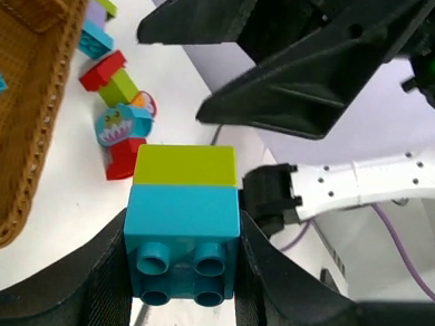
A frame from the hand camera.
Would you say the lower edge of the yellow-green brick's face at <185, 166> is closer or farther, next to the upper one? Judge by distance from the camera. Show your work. Normal (right, down, forward): [0.04, -0.75, -0.67]
Result: closer
